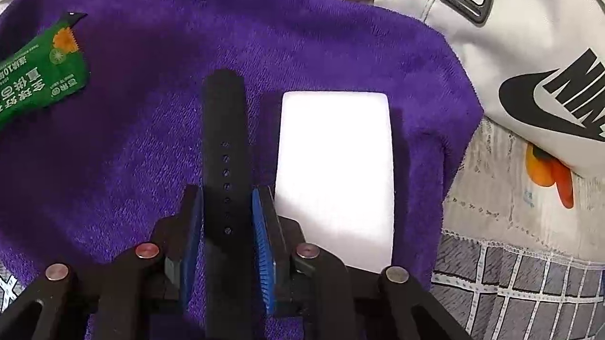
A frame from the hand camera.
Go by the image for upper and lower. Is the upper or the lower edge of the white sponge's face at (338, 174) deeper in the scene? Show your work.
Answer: Normal (right, down, forward): x=0.02, y=-0.33, z=-0.94
Result: Upper
